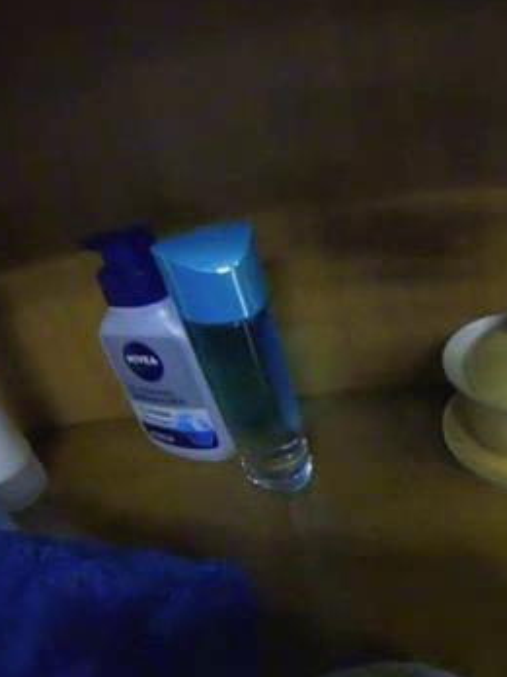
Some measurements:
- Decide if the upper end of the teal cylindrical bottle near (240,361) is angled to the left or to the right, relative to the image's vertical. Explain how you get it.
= Ends: upper (198,228); lower (289,492)
Result: To the left
